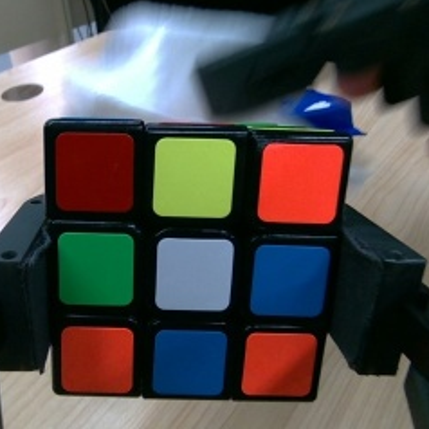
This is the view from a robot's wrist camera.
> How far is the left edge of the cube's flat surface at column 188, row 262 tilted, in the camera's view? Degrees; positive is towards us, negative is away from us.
5
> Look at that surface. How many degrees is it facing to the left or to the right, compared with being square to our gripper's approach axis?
2 deg to the left
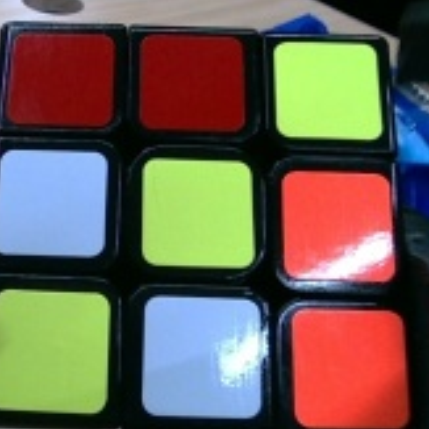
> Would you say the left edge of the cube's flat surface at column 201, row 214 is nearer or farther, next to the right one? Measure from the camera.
nearer
